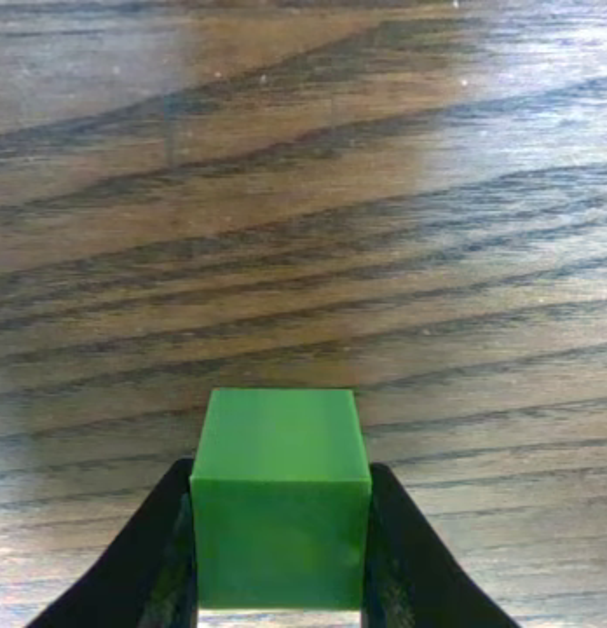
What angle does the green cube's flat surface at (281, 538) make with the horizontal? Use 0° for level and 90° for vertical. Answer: 7°
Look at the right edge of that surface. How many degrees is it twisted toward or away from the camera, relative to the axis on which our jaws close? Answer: Toward by 1°
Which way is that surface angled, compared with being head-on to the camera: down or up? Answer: Down
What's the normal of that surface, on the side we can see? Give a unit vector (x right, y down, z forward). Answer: [0.02, 0.23, -0.97]
